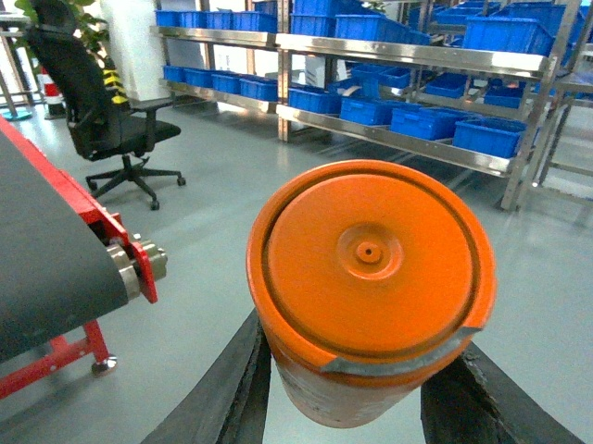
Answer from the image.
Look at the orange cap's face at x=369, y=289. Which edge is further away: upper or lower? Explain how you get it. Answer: Normal (right, down, forward): x=-0.02, y=-0.34, z=-0.94
Result: upper
